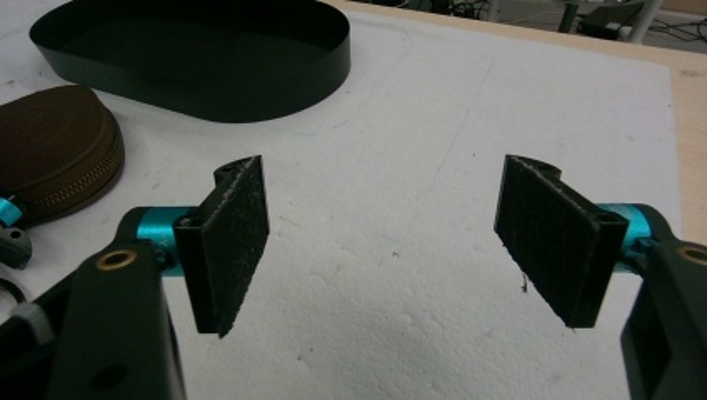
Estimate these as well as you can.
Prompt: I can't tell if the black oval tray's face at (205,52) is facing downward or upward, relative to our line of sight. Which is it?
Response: up

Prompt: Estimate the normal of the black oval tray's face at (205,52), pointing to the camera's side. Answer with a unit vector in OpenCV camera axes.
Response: (-0.05, -0.65, -0.75)

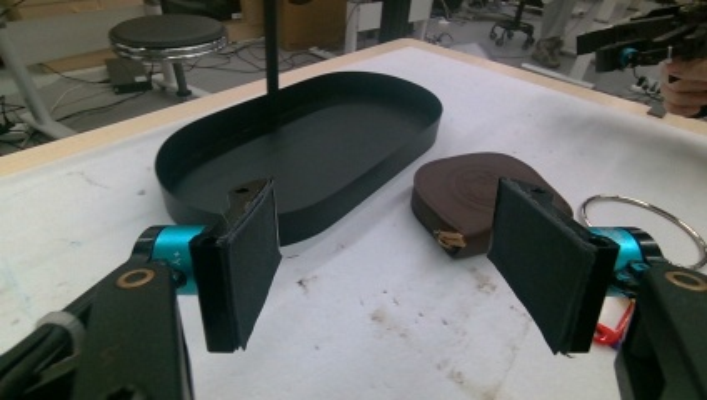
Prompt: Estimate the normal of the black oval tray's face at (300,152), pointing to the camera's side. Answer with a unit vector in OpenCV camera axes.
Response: (0.09, -0.77, -0.63)

